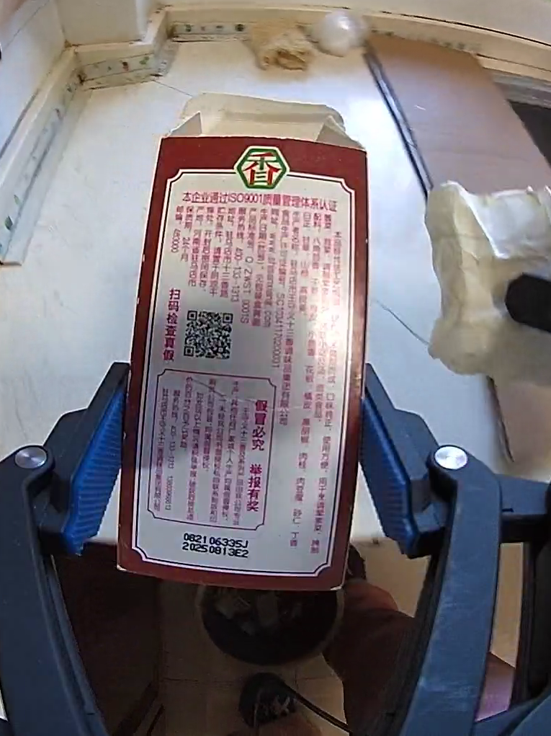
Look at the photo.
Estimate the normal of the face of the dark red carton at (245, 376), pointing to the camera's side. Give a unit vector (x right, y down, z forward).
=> [0.03, -0.01, -1.00]
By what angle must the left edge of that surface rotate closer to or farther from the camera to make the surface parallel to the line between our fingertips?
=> Turn it closer to the camera by 3 degrees
